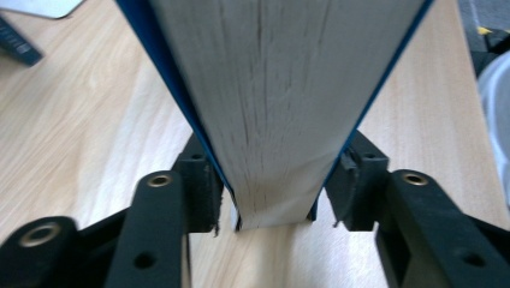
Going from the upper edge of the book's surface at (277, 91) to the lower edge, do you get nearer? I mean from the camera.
no
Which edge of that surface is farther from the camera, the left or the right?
right
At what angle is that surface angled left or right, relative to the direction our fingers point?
right by 6 degrees
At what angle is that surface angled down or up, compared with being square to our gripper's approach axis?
down by 37 degrees
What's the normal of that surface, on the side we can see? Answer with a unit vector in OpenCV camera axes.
x=0.08, y=0.81, z=-0.58
